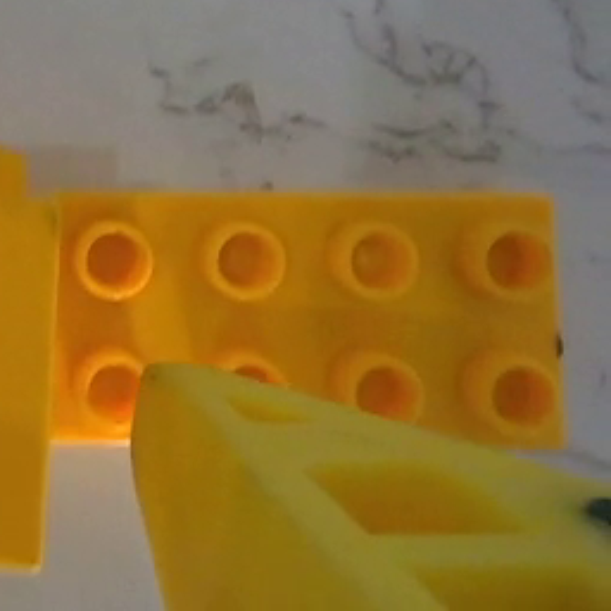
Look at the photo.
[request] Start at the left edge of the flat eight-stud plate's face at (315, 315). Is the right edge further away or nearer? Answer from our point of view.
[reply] Further away
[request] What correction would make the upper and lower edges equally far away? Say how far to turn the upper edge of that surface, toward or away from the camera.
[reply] Turn it 8 degrees away from the camera
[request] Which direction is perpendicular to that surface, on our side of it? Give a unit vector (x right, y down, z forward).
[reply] (0.38, 0.12, -0.92)
